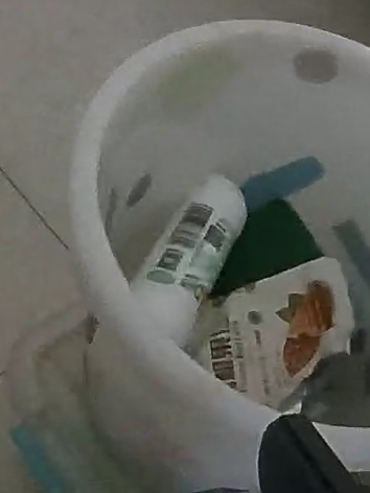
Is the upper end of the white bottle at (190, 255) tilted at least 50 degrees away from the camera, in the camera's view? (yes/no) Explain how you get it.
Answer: Ends: upper (228, 179); lower (151, 331)
Axis, lower to upper (right, down, forward): x=0.37, y=-0.71, z=0.60
Result: no
